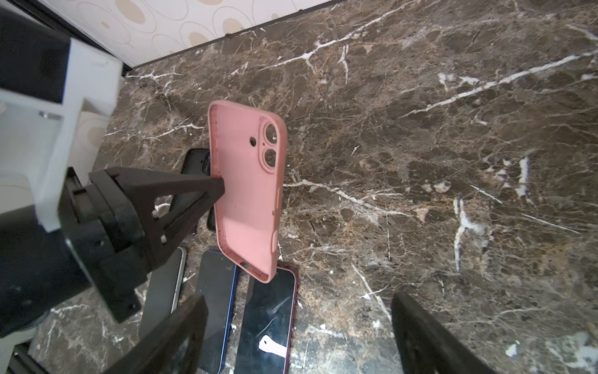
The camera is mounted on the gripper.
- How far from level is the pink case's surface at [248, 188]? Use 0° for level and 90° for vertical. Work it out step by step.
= Normal (right, down, forward): [-0.50, 0.32, -0.80]
Up: [-0.39, -0.26, -0.89]
Result: 35°
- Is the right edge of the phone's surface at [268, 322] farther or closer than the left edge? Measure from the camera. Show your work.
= Normal (right, down, forward): [-0.38, -0.24, -0.90]
Result: closer
